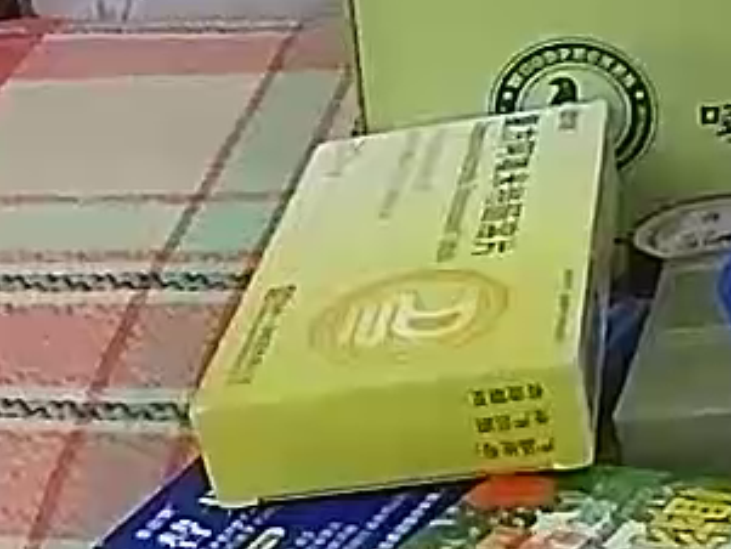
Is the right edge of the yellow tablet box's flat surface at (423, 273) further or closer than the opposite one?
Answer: Closer
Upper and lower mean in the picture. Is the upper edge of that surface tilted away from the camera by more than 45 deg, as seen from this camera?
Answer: Yes
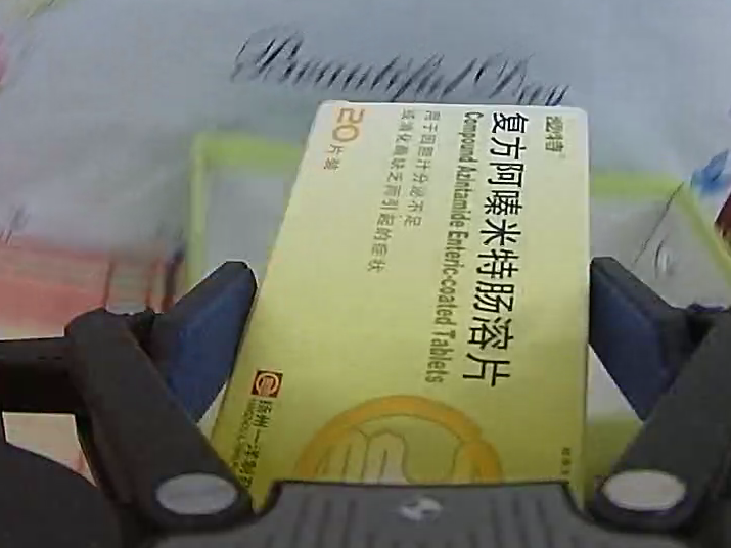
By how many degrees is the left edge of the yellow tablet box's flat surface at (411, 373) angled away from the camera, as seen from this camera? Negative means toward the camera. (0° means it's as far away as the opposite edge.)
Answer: 6
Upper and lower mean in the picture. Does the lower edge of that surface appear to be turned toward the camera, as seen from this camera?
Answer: Yes
